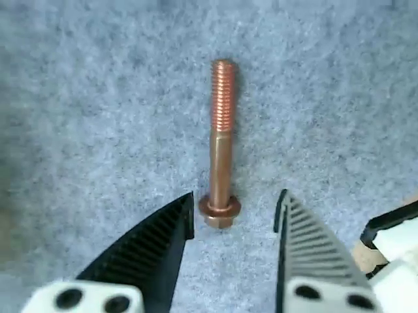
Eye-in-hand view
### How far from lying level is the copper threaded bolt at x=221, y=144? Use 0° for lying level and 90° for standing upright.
2 degrees

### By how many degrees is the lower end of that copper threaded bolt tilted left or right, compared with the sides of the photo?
2 degrees left

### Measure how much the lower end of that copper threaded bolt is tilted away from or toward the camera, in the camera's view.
28 degrees away

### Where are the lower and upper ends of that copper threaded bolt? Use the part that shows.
x=218, y=228 and x=225, y=59

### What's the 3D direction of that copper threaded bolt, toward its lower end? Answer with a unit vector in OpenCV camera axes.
[-0.01, 0.88, 0.47]

